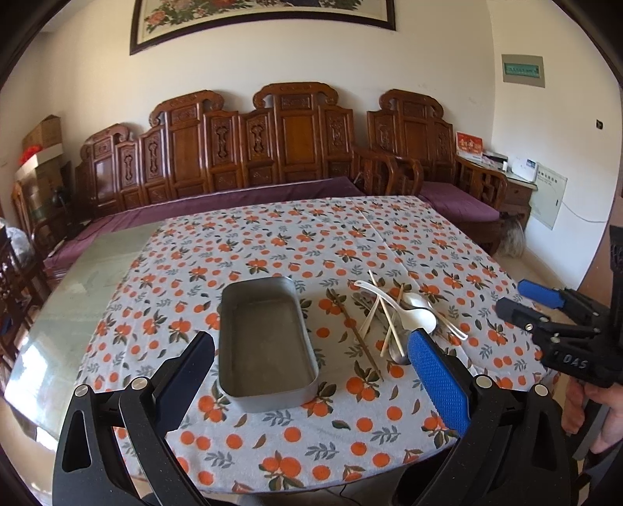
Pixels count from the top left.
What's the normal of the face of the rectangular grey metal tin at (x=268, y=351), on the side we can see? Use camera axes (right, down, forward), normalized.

x=0.00, y=-0.83, z=-0.56

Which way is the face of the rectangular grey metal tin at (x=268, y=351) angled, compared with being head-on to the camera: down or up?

up

